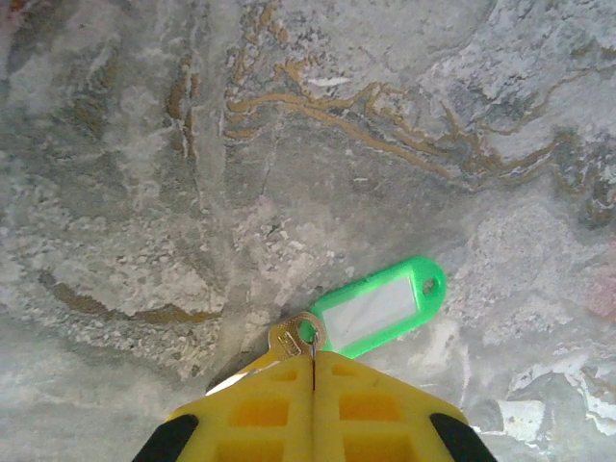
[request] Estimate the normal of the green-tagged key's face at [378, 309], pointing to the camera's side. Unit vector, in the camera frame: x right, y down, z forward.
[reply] (0.35, 0.21, -0.91)
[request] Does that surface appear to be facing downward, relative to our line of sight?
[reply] yes
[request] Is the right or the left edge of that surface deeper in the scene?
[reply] the right edge
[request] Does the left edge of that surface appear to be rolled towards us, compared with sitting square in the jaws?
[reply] yes
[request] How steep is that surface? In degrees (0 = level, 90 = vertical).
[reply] 3°
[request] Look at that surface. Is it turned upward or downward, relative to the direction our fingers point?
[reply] upward
